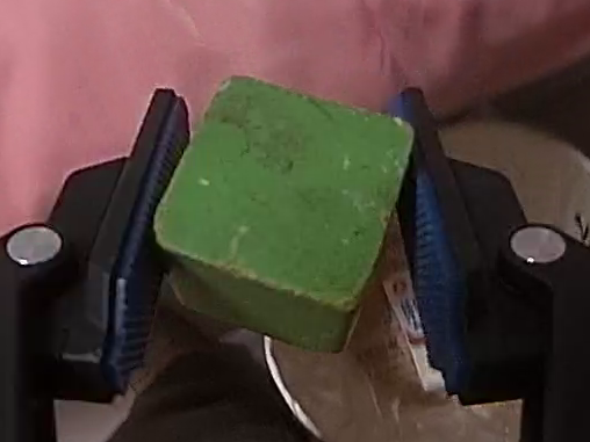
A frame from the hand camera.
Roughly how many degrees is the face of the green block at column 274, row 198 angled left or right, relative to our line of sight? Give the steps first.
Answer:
Normal (right, down, forward): x=0.02, y=-0.39, z=-0.92
Result: 0 deg.
